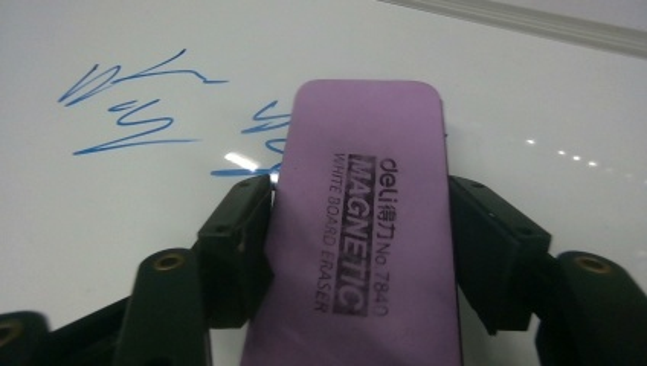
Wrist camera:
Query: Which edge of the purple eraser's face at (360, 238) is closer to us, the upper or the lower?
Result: lower
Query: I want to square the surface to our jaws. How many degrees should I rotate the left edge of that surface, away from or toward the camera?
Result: turn it 5 degrees toward the camera
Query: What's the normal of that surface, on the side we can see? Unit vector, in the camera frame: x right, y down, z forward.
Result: (-0.08, -0.40, -0.91)
